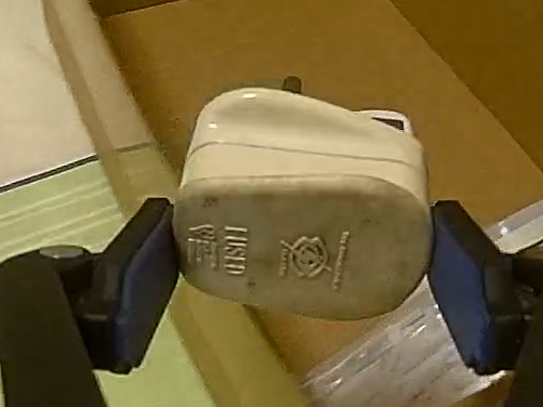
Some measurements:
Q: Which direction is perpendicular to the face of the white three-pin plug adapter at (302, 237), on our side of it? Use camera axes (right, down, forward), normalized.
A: [-0.09, 0.37, -0.92]
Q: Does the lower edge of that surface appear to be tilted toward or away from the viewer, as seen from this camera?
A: away
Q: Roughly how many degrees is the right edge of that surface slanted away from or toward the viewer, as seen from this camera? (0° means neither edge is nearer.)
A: 3 deg toward
